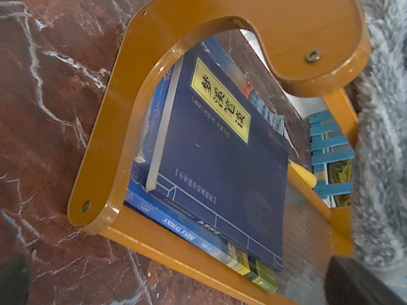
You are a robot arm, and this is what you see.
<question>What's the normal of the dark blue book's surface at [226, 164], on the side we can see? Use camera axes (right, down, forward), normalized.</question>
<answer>x=0.81, y=-0.15, z=-0.57</answer>
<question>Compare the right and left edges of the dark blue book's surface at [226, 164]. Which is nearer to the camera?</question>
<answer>the left edge</answer>
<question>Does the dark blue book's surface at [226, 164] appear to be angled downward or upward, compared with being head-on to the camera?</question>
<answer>upward</answer>
